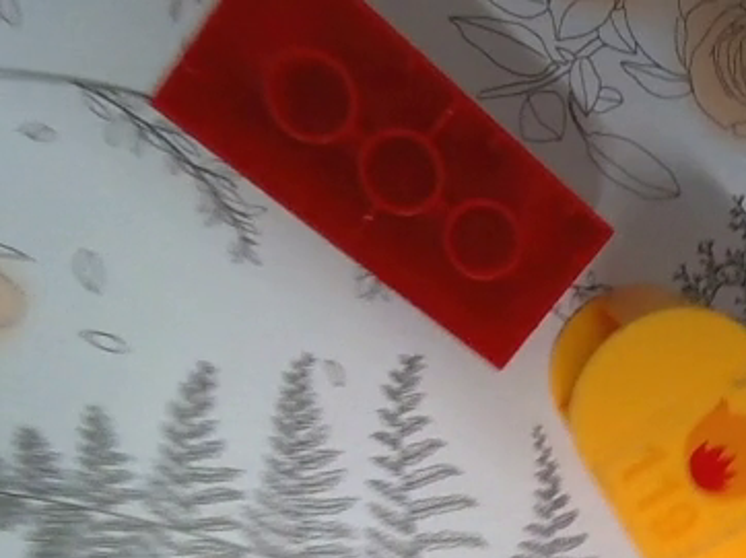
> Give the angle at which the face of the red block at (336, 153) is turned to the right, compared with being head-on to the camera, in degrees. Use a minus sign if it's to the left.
-7
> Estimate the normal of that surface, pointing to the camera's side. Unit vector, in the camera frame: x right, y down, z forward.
[-0.10, 0.13, -0.99]
